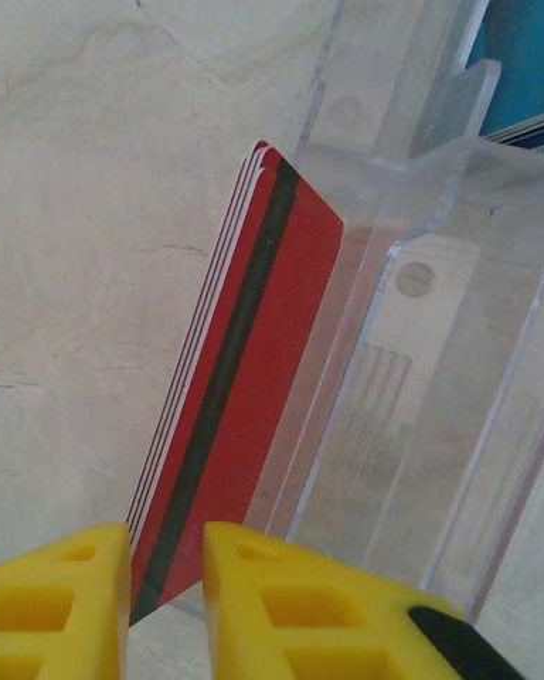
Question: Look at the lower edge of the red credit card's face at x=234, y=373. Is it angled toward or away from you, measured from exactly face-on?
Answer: away

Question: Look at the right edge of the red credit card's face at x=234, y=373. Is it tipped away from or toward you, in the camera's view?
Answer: away

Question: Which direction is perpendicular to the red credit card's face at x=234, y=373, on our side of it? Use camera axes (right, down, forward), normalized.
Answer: (0.89, 0.32, -0.32)

